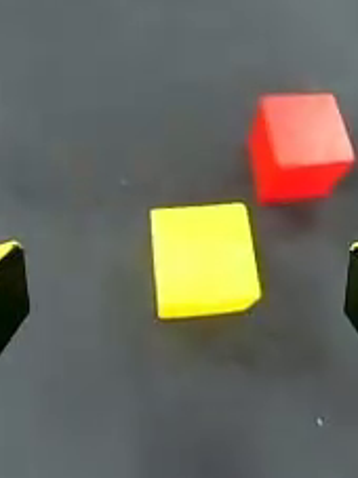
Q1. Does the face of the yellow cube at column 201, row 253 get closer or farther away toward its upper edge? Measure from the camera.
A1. farther away

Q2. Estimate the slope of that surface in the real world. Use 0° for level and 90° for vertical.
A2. 3°

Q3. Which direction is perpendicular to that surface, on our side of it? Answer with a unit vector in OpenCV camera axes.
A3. [0.08, -0.30, -0.95]

